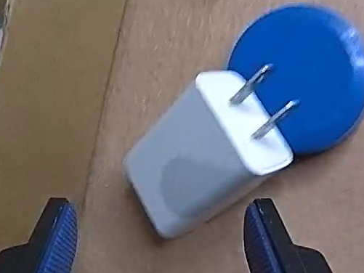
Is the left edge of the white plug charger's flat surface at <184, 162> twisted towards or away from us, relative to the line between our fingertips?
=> away
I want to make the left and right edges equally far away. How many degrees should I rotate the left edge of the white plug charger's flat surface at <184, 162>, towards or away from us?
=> turn it towards us by 42 degrees
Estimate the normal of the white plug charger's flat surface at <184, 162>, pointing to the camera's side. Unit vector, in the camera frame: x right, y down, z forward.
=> x=-0.67, y=0.14, z=-0.73
